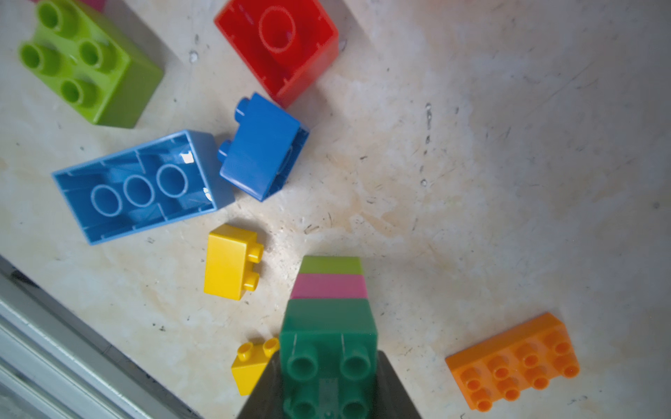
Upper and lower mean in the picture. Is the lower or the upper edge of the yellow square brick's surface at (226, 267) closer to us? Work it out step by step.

Normal (right, down, forward): x=-0.01, y=0.23, z=-0.97
Result: Upper

